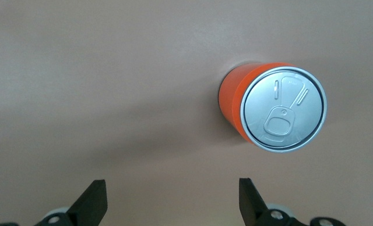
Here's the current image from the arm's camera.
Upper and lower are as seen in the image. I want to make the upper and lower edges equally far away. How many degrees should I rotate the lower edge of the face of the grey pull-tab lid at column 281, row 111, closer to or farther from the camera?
turn it 13 deg closer to the camera

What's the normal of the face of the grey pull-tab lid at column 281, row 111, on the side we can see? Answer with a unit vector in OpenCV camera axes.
(-0.02, 0.22, -0.98)

